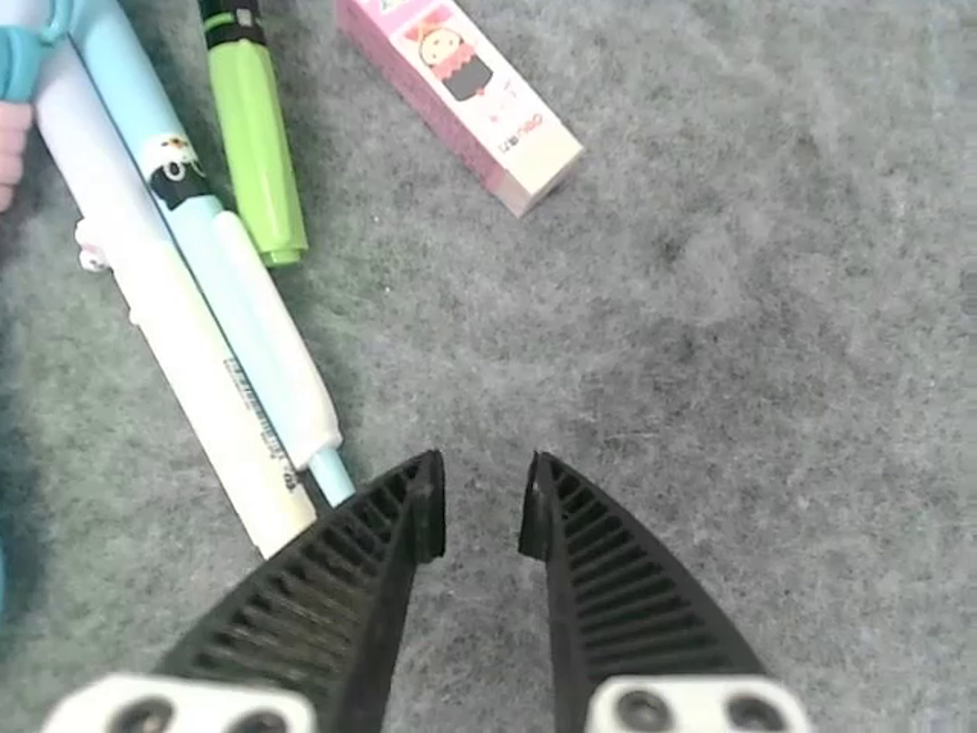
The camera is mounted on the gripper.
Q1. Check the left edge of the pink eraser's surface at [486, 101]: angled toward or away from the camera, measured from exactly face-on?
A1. Toward

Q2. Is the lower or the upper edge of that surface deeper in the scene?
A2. Upper

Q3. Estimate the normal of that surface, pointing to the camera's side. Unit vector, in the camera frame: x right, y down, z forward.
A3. [0.16, -0.09, -0.98]

